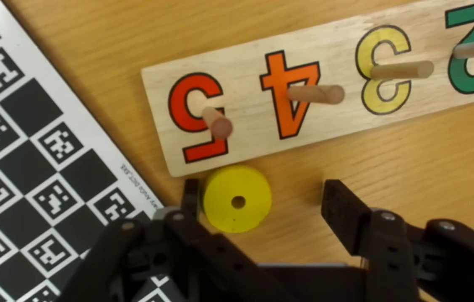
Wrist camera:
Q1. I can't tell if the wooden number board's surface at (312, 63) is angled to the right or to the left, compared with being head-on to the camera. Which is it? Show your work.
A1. Normal (right, down, forward): x=0.17, y=0.23, z=-0.96
Result: to the right

